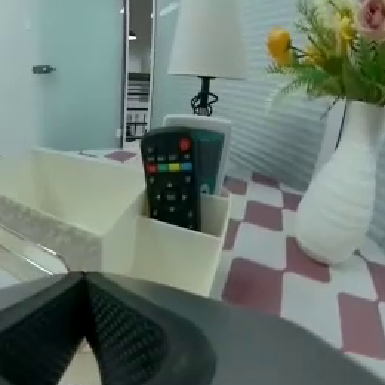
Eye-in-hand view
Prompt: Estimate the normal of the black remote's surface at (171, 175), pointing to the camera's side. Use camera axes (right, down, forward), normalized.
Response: [-0.10, 0.34, -0.94]

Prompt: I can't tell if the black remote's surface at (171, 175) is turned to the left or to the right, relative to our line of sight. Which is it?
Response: left

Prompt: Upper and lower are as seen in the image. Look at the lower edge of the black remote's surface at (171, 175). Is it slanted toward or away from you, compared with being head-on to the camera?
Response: away

